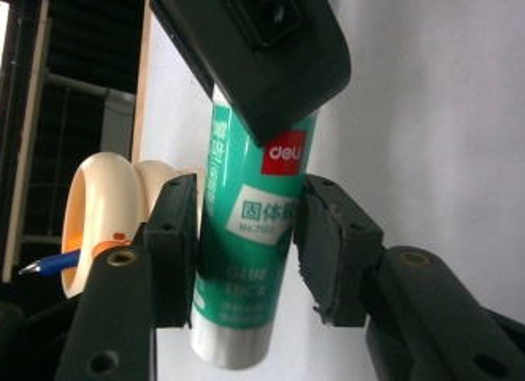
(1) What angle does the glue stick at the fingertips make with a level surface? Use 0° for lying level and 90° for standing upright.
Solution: 11 degrees.
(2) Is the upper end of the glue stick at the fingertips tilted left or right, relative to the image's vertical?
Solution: Right.
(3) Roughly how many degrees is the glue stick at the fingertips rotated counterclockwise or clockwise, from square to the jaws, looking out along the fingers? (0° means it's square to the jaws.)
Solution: Clockwise by 6 degrees.
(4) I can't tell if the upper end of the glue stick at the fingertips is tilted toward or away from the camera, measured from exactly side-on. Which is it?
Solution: Toward the camera.
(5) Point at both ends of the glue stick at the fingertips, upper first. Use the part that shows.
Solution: (265, 95) and (223, 366)
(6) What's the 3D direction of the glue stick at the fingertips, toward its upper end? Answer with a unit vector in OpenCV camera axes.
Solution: x=0.15, y=-0.94, z=-0.32
